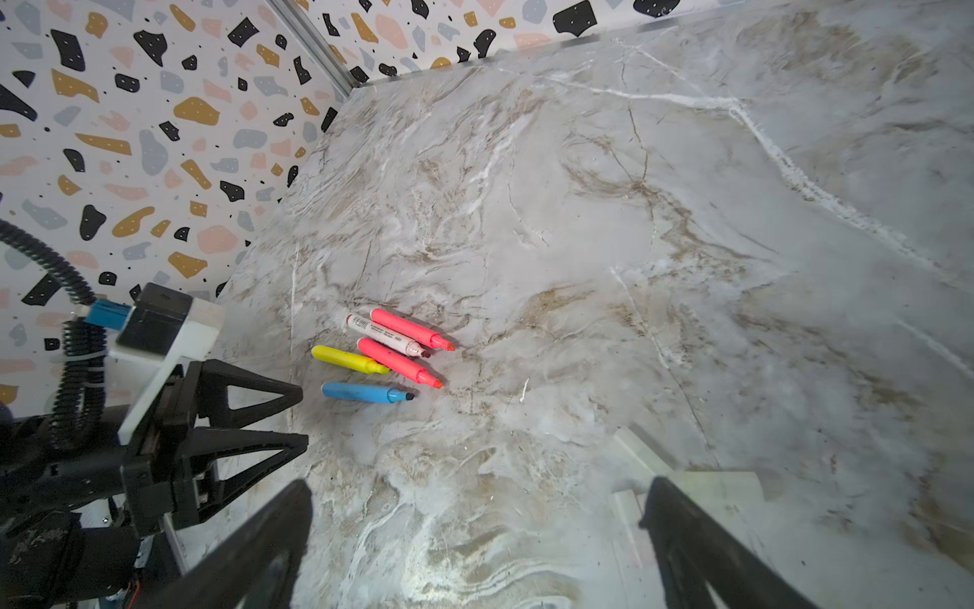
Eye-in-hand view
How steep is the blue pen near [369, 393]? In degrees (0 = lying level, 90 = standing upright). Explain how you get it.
Ends: left [321, 389]; right [414, 397]
Axis, right to left (right, down, forward): [-0.91, 0.04, 0.42]
Up: [-0.44, -0.43, -0.79]
Result: 3 deg.
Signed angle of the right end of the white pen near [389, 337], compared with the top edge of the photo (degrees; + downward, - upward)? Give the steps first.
Ends: right [429, 356]; left [346, 318]
Result: 25
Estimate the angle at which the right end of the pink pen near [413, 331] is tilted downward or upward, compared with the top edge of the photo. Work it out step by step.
Ends: right [454, 349]; left [371, 312]
Result: 24 deg down.
